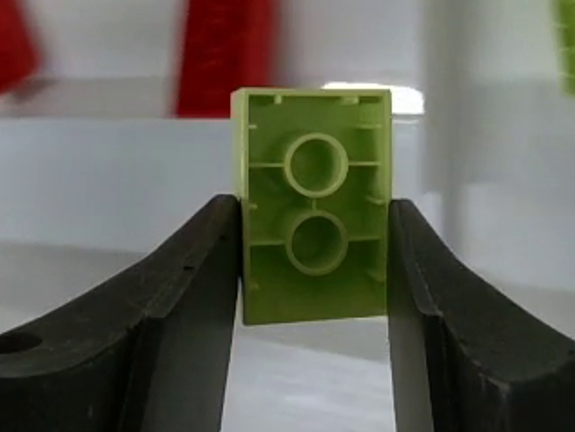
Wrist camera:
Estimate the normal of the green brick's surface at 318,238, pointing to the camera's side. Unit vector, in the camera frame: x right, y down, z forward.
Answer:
[0.18, 0.15, -0.97]
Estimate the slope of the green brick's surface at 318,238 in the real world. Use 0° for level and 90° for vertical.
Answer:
37°
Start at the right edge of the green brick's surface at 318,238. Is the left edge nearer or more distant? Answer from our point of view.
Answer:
nearer
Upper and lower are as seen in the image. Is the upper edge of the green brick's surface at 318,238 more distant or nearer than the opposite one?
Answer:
nearer
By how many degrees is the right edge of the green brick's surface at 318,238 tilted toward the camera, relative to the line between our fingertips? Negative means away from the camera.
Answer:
-15
